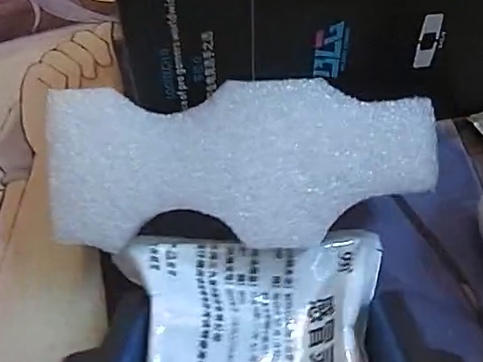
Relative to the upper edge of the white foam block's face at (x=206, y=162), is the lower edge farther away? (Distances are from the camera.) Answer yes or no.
no
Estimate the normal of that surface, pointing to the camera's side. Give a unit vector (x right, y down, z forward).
x=0.05, y=-0.18, z=-0.98
